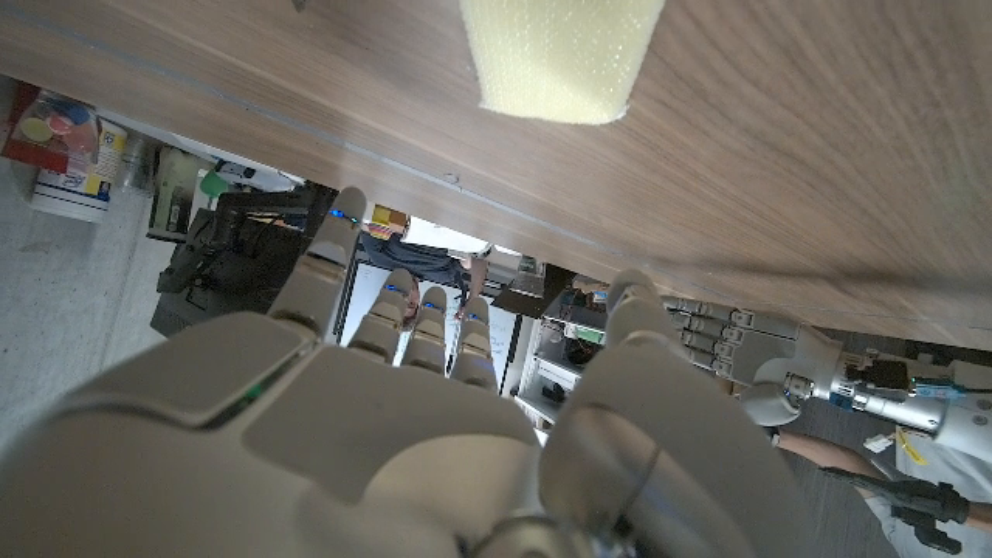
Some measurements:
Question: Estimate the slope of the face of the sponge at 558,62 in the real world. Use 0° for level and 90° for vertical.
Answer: 4°

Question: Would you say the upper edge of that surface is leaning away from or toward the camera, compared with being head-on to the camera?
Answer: toward the camera

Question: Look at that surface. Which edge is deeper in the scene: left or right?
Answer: the left edge

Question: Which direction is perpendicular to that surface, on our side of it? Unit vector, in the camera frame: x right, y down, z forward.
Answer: (-0.23, 0.96, -0.14)

